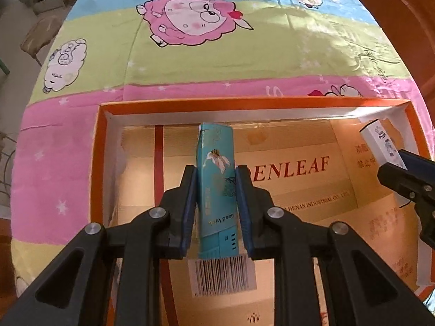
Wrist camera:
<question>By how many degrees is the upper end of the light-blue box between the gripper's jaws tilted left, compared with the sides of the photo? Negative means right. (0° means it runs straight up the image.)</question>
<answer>2</answer>
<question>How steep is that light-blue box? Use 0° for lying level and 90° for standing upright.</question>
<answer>2 degrees.</answer>
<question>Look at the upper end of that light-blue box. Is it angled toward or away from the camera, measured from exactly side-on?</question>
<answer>Away.</answer>
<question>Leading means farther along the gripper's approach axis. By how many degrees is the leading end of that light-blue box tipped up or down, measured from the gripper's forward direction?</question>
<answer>Up by 45 degrees.</answer>
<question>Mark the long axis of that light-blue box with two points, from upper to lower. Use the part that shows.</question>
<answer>(214, 122) and (219, 258)</answer>
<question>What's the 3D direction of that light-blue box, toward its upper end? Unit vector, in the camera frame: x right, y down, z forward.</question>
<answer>x=-0.04, y=-0.95, z=0.30</answer>
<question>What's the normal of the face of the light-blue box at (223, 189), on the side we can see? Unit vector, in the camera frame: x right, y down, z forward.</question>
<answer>x=0.17, y=-0.31, z=-0.93</answer>
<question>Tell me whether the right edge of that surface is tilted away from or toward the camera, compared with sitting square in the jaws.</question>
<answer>Away.</answer>
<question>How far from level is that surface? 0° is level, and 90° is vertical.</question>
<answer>4 degrees.</answer>
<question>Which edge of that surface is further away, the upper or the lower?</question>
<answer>Upper.</answer>
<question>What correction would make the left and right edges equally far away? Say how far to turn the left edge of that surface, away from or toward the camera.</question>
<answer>Turn it away from the camera by 11 degrees.</answer>
